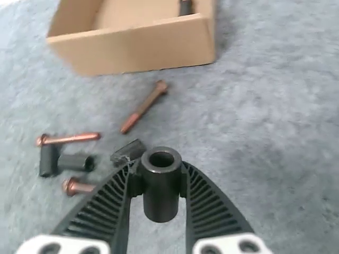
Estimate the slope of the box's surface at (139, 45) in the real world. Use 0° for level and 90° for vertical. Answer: 89 degrees
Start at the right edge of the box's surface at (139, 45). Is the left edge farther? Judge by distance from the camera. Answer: yes
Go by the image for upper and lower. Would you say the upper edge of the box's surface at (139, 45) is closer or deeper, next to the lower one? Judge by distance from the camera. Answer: closer
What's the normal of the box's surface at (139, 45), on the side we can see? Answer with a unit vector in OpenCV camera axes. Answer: (-0.10, 0.91, -0.41)
